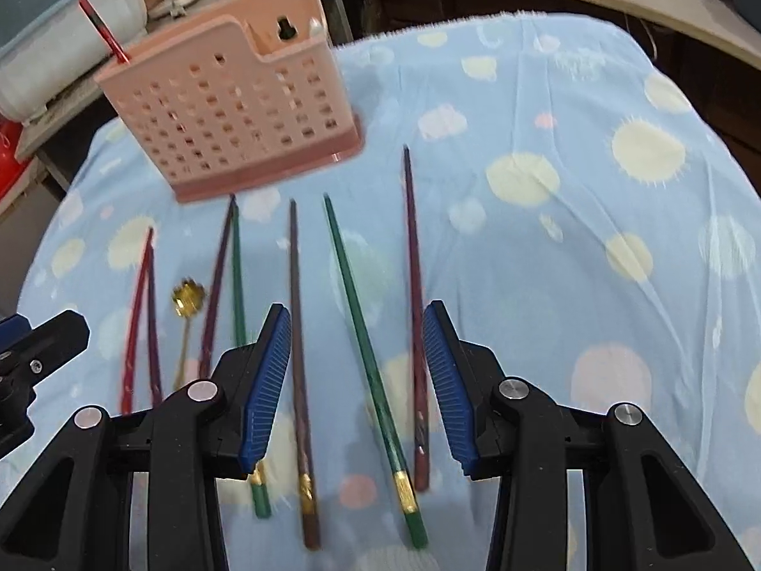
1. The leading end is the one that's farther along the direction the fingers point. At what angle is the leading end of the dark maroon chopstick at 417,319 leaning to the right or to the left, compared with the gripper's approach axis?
2° to the right.
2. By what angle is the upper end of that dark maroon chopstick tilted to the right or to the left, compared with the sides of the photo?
3° to the left.
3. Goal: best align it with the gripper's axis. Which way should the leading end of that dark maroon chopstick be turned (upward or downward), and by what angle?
Turn it 35° downward.
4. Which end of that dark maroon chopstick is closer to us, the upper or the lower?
The lower end.
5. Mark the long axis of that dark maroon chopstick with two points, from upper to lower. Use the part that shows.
405,145 and 421,491
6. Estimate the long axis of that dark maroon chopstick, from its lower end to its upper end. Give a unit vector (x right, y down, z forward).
(0.00, -0.86, 0.51)
